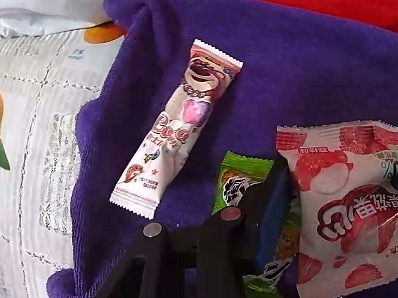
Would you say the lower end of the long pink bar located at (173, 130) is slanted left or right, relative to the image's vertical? Left
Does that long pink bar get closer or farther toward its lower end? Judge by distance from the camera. Closer
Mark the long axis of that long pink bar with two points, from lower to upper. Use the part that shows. (131, 215) and (225, 50)
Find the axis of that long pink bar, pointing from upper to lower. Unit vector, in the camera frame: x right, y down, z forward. [-0.43, 0.81, -0.39]
